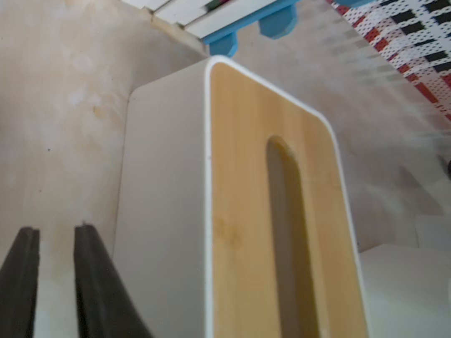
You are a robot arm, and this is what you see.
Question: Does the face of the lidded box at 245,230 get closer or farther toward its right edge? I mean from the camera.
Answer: Farther.

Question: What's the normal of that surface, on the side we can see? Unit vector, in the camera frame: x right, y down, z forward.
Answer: x=0.83, y=-0.09, z=-0.54

